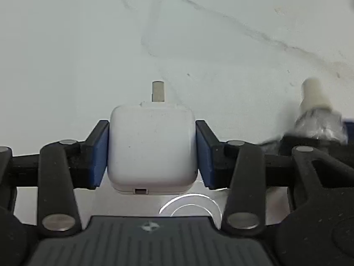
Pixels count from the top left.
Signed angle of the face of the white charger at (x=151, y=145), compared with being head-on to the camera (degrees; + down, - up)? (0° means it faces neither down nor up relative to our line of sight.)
-19
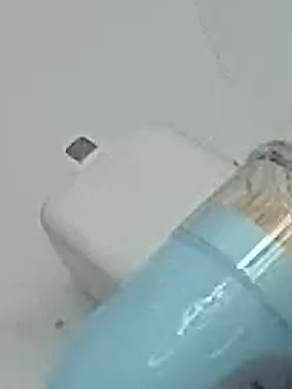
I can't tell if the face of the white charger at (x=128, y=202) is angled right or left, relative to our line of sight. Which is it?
left
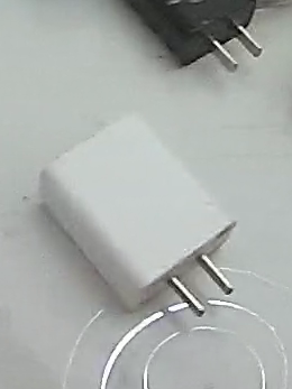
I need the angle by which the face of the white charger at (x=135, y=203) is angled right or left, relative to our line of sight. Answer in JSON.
{"direction": "right", "degrees": 8}
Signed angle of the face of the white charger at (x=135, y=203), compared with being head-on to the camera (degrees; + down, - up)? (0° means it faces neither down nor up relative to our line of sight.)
-25
